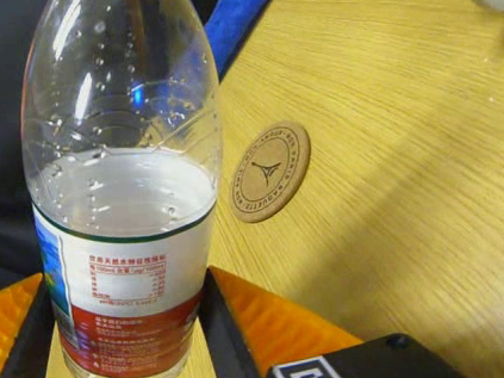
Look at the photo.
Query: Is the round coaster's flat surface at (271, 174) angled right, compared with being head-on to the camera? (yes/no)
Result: No
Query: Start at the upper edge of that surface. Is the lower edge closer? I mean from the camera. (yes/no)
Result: Yes
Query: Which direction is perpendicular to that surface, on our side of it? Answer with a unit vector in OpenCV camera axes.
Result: [-0.76, -0.37, -0.53]
